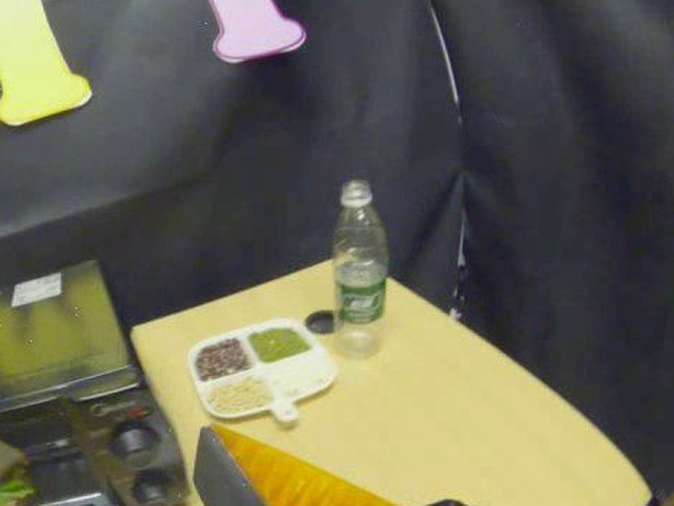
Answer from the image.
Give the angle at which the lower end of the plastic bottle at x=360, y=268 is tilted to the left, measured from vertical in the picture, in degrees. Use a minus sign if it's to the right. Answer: 0
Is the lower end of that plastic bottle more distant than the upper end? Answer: yes
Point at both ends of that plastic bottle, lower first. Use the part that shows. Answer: x=356, y=356 and x=354, y=180
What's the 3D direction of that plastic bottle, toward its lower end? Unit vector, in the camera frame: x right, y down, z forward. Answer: [0.04, 0.95, 0.30]
